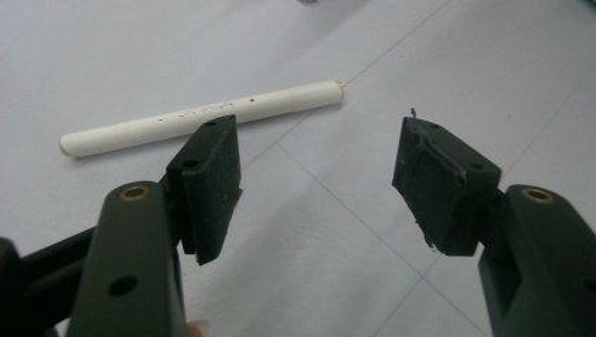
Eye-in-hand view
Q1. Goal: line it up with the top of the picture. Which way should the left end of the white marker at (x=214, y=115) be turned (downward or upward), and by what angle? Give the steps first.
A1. Ends: left (x=60, y=148); right (x=342, y=88)
Result: Turn it 12° upward.

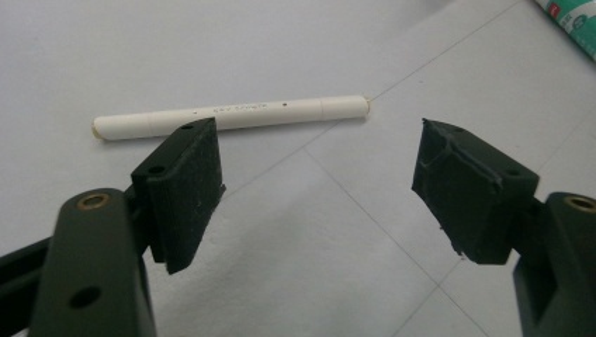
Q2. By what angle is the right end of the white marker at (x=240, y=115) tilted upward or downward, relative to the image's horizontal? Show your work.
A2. Ends: right (x=369, y=106); left (x=91, y=127)
Result: 4° upward.

